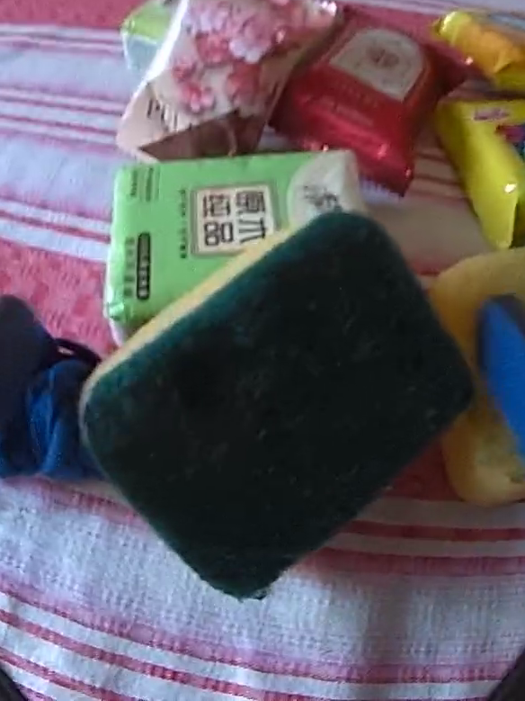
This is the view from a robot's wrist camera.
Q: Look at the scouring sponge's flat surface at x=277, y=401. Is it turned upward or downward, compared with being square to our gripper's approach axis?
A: up
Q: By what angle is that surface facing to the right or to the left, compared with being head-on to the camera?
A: 16° right
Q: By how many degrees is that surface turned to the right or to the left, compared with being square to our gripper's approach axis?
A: 15° right
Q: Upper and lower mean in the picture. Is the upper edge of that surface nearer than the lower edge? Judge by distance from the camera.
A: yes
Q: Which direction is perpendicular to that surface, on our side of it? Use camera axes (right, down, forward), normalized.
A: (0.25, 0.14, -0.96)
